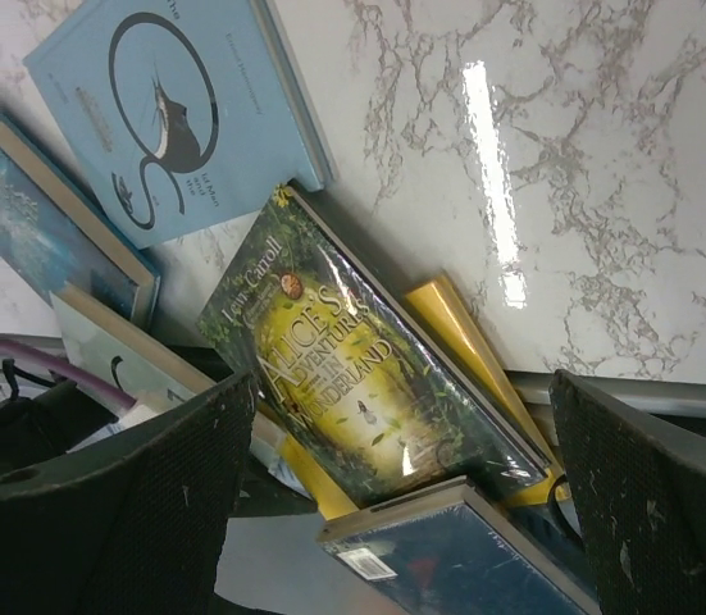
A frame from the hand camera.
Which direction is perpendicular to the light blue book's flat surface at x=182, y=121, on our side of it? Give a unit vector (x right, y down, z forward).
x=-0.54, y=0.44, z=-0.72
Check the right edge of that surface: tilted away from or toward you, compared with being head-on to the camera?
Toward
